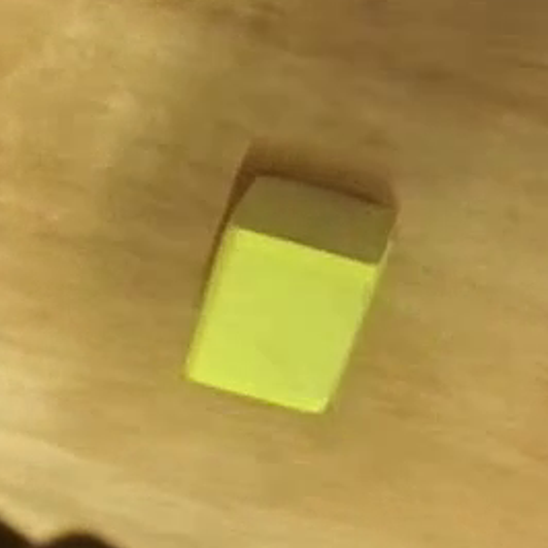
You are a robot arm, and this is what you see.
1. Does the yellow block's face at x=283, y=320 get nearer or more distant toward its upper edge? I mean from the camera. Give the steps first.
Normal (right, down, forward): x=-0.04, y=0.44, z=-0.90
Result: nearer
